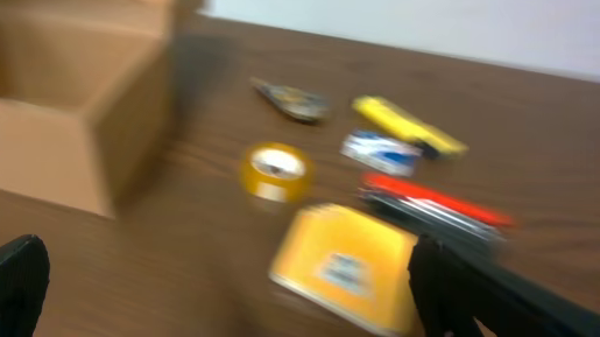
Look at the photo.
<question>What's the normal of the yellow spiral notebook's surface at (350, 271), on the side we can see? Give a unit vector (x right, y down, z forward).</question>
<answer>x=0.15, y=-0.69, z=-0.71</answer>
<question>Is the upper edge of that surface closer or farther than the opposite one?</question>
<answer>Farther.</answer>
